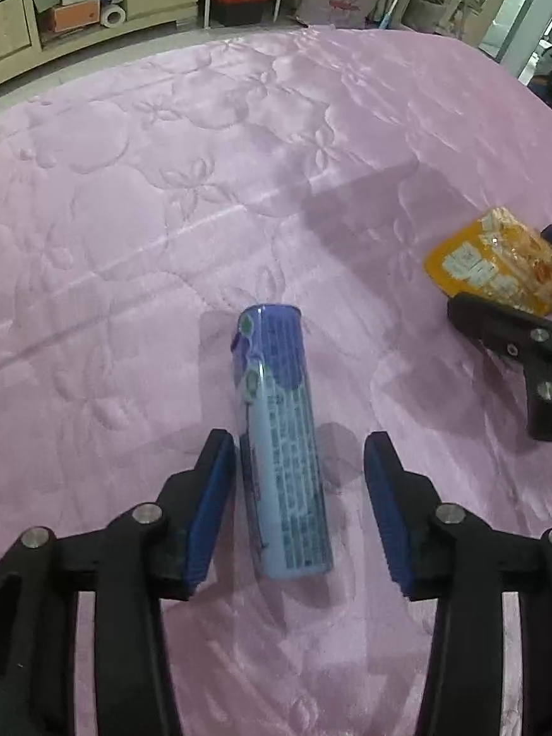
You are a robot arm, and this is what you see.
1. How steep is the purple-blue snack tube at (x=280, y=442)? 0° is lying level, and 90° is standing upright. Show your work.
Ends: upper (x=268, y=303); lower (x=293, y=579)
Axis, lower to upper (right, down, forward): (-0.08, -0.96, 0.27)
Up: (0.10, -0.32, -0.94)
Result: 3 deg
